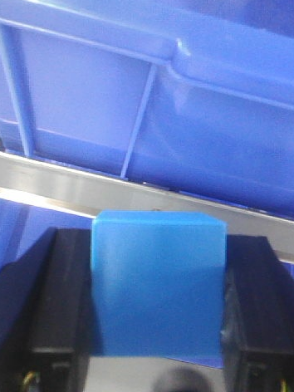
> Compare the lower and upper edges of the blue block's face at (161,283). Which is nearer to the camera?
Upper.
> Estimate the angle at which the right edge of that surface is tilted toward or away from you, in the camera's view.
Away by 3 degrees.
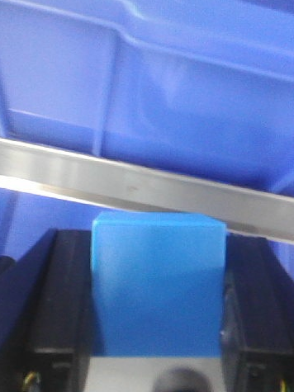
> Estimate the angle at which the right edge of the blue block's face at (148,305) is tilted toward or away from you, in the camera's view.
Away by 1 degree.
